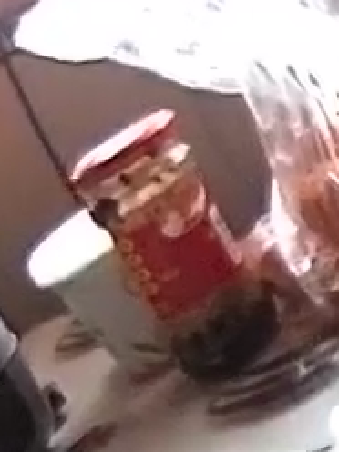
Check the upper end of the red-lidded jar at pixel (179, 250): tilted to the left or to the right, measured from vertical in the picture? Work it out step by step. Ends: upper (119, 130); lower (244, 368)
Result: To the left
